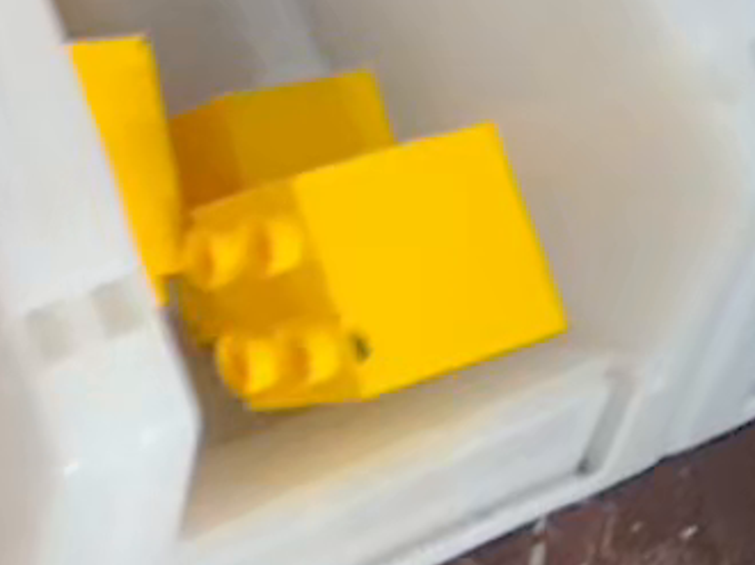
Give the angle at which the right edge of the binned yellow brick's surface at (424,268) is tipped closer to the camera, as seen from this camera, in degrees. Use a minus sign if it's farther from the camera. -38
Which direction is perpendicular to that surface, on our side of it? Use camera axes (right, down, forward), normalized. x=0.58, y=-0.15, z=-0.80
